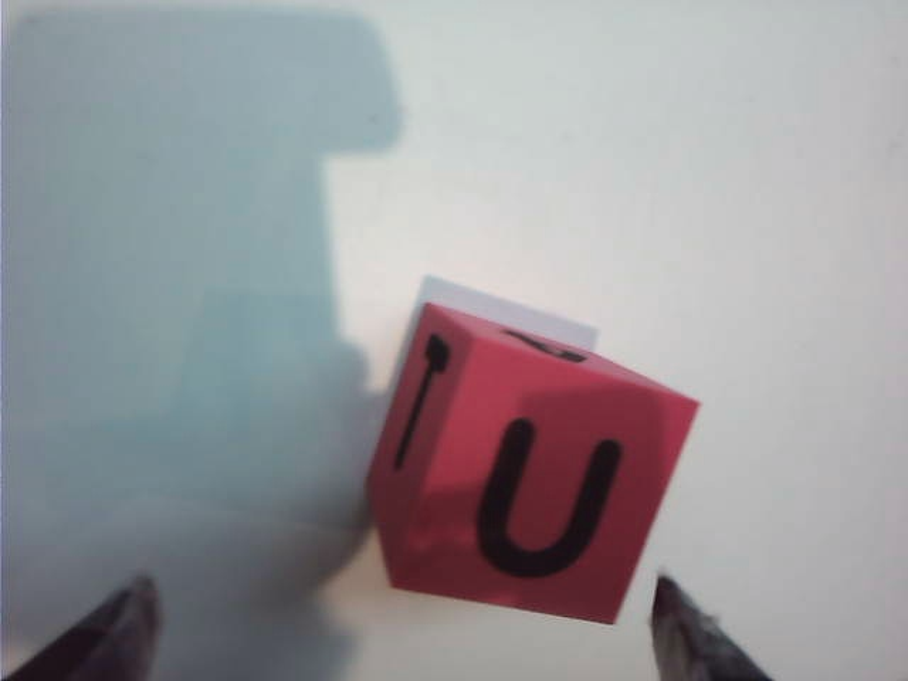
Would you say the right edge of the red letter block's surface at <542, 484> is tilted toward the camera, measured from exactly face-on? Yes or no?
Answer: no
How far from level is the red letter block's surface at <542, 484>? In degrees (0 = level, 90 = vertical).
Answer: 0°
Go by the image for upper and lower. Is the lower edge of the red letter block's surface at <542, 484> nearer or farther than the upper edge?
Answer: farther
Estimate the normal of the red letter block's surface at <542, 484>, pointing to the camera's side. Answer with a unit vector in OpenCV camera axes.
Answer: [0.24, 0.18, -0.95]
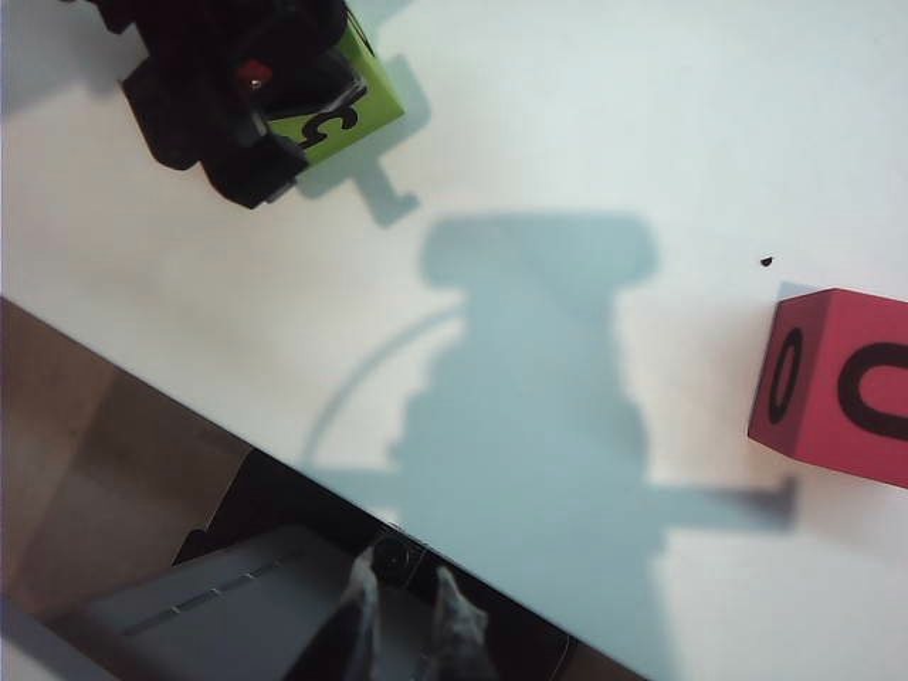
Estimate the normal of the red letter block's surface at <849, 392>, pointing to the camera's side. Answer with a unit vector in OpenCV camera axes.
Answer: [-0.20, -0.03, -0.98]
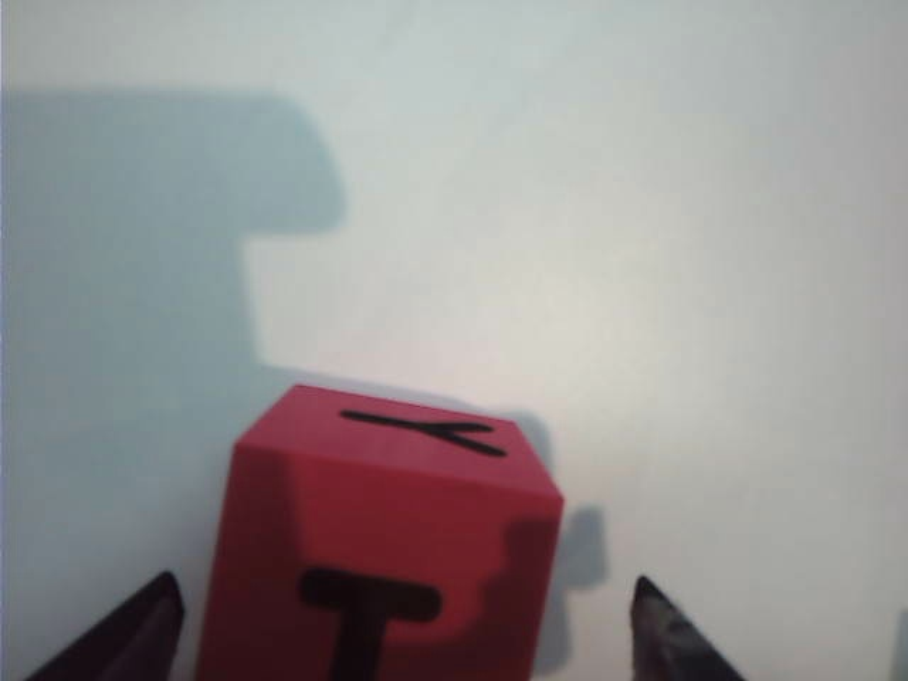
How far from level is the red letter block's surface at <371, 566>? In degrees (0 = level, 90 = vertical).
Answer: 4°
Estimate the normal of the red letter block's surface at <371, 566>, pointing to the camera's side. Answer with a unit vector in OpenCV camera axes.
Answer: [0.13, 0.04, -0.99]
